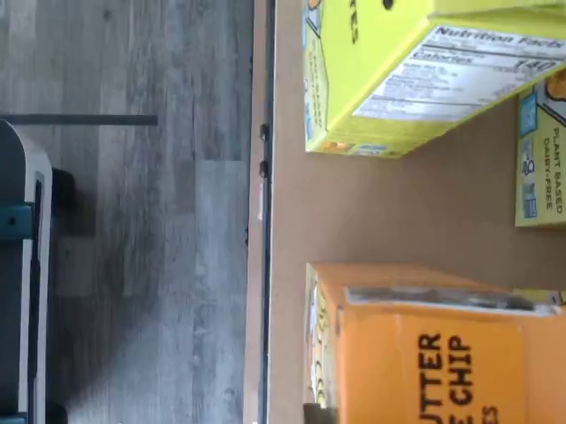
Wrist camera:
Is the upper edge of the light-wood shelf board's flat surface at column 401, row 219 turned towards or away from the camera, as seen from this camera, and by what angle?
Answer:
6 degrees away from the camera.
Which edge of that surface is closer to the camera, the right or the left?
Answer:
The left edge.
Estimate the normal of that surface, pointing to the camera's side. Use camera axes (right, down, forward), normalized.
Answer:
x=0.07, y=-0.11, z=-0.99
